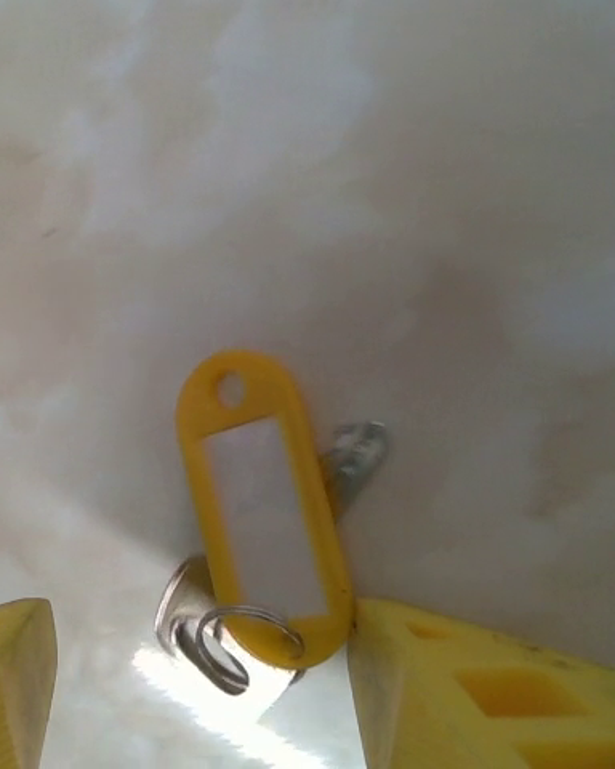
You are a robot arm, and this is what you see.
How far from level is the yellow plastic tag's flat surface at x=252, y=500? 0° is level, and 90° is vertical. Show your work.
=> Normal (right, down, forward): (-0.20, 0.02, -0.98)
Up: (-0.29, 0.03, -0.96)
Result: 5 degrees
